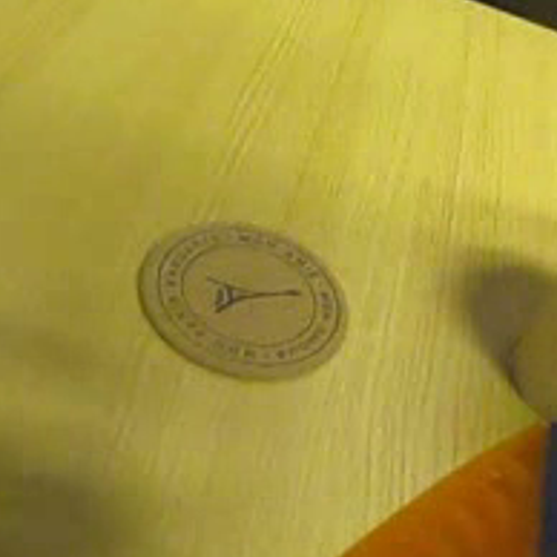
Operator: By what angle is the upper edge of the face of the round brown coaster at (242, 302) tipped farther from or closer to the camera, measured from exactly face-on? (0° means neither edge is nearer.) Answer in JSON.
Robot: {"direction": "farther", "degrees": 37}
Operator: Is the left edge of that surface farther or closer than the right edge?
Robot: Closer.
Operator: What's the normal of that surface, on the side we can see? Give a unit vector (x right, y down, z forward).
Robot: [0.23, -0.62, -0.75]
